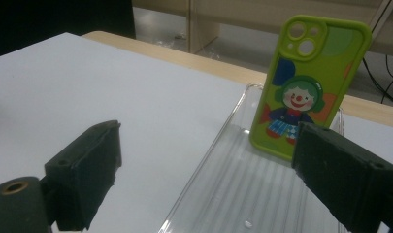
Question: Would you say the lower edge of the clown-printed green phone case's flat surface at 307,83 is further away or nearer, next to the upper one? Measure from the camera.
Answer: further away

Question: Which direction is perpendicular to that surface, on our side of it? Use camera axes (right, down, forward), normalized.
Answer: (-0.40, 0.31, -0.86)

